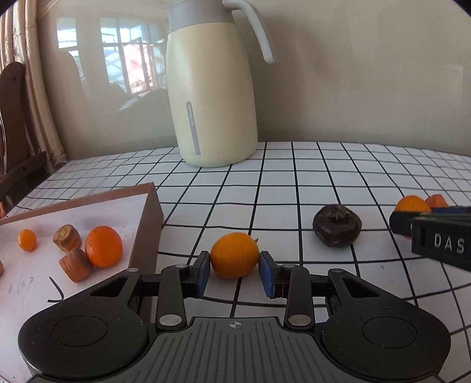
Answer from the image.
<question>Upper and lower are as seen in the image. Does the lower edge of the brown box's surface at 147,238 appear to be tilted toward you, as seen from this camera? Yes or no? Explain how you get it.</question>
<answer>Normal (right, down, forward): (0.99, -0.11, 0.09)
Result: Yes.</answer>
